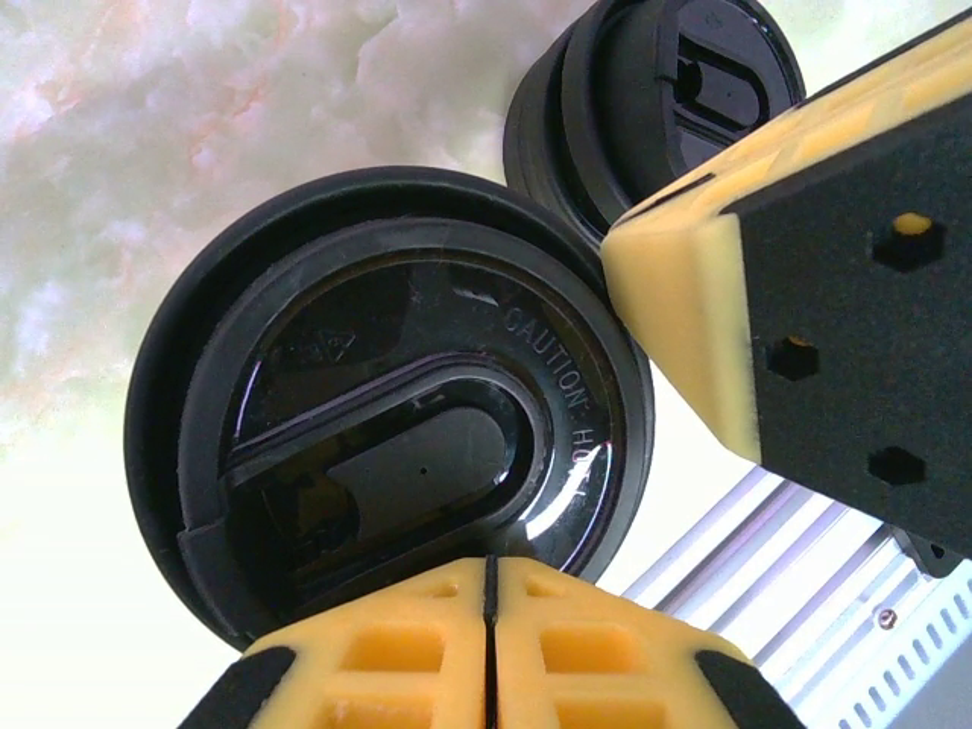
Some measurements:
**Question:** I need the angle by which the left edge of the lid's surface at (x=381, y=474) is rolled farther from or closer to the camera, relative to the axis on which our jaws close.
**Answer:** 20° closer

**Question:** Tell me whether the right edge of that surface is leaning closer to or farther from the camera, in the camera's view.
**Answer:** farther

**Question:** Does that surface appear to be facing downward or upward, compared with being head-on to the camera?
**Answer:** down

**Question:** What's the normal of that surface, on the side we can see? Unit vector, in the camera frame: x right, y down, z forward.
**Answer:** [0.33, 0.07, -0.94]

